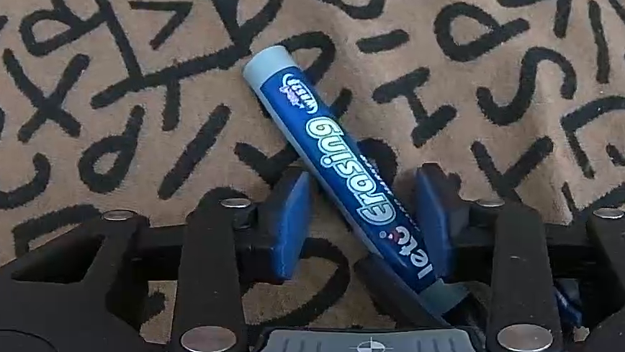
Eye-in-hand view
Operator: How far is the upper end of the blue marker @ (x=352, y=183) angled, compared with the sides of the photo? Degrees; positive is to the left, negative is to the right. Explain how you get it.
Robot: Ends: upper (x=260, y=52); lower (x=448, y=311)
Result: 36
